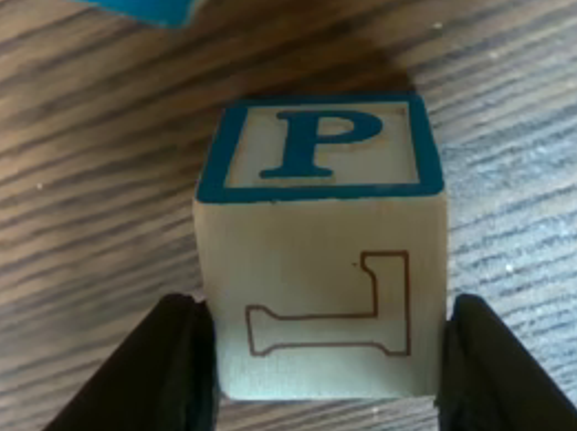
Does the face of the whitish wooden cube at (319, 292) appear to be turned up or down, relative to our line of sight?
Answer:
Down.
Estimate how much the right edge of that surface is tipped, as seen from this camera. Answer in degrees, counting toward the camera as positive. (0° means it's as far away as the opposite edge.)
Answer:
5
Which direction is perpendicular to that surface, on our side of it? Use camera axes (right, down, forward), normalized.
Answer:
x=-0.11, y=0.43, z=-0.90
